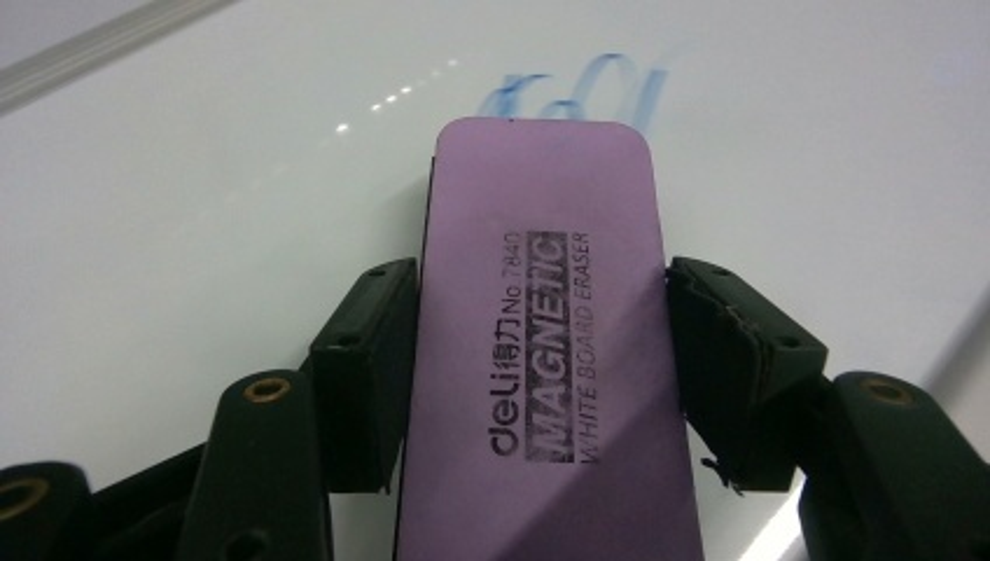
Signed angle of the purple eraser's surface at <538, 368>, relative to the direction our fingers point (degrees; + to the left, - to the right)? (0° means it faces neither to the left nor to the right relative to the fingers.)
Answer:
-1
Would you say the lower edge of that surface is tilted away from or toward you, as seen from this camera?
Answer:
toward
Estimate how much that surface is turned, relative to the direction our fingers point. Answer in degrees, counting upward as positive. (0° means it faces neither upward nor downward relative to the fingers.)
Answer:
43
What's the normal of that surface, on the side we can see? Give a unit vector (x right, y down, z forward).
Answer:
[0.02, -0.41, -0.91]
